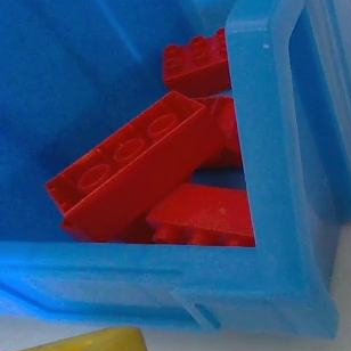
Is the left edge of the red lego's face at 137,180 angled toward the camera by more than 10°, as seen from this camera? yes
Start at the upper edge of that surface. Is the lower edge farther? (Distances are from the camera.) yes
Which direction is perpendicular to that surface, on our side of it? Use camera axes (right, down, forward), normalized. x=0.37, y=0.21, z=-0.91
